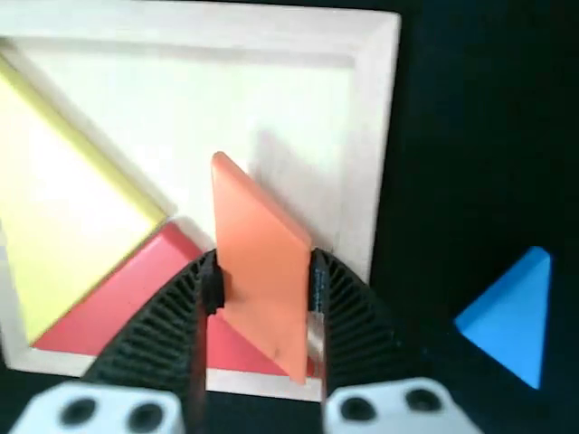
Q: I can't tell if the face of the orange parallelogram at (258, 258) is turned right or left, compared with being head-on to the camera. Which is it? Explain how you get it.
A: Normal (right, down, forward): [-0.15, 0.43, -0.89]
Result: Left
